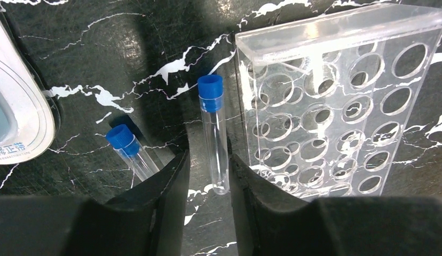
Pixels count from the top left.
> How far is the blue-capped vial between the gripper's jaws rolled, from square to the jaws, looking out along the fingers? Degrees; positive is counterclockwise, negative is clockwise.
6
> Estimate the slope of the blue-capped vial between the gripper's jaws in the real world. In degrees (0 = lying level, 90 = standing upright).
7°
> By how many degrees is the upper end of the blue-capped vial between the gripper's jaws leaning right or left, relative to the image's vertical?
7° left
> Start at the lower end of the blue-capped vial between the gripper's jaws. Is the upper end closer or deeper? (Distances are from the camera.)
closer
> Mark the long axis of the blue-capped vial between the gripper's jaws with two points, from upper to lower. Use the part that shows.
(x=208, y=75) and (x=222, y=194)
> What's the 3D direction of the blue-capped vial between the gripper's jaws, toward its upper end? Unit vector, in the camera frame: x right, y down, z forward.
[-0.08, -0.76, -0.64]
